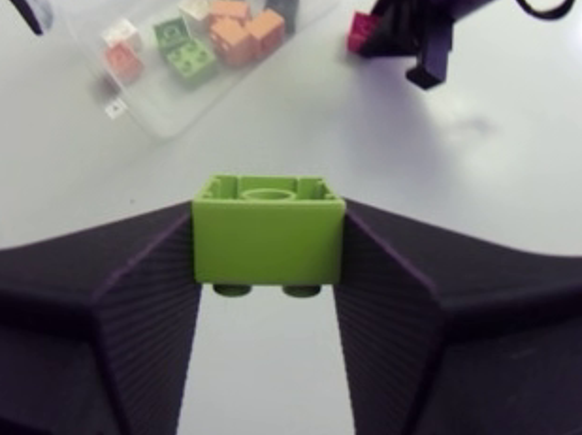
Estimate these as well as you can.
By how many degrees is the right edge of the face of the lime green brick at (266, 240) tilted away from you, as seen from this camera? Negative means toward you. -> 0
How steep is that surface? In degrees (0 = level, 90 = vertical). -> 36°.
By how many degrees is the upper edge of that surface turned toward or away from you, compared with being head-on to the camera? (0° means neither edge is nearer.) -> 21° toward me.
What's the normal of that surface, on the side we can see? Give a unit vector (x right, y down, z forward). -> (0.06, 0.31, -0.95)
